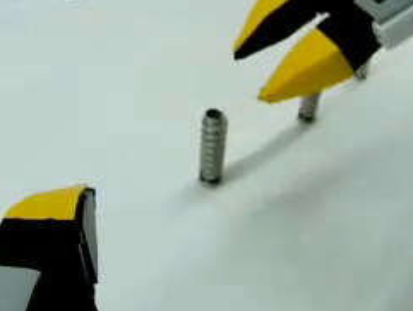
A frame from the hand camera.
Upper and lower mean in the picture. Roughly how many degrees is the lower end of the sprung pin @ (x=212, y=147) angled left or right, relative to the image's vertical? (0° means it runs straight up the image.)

4° left.

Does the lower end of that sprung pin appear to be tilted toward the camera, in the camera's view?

No.

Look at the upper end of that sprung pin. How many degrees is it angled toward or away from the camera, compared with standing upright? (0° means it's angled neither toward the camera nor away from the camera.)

1° away from the camera.

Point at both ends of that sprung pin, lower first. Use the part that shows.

(x=209, y=186) and (x=215, y=109)

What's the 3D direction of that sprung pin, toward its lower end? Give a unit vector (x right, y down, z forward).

(-0.05, 0.70, 0.71)

